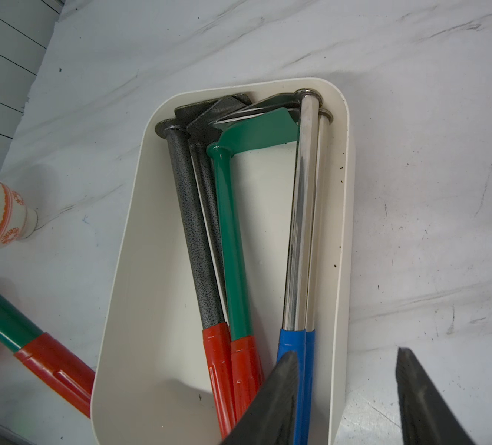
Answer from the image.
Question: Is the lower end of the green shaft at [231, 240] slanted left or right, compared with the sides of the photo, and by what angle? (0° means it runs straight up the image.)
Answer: 7 degrees right

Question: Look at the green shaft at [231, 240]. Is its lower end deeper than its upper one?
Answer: no

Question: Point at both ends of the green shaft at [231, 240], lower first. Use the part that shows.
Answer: [243, 337] and [218, 142]

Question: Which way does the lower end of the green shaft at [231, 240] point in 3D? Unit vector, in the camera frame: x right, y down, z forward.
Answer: [0.14, 0.92, -0.36]

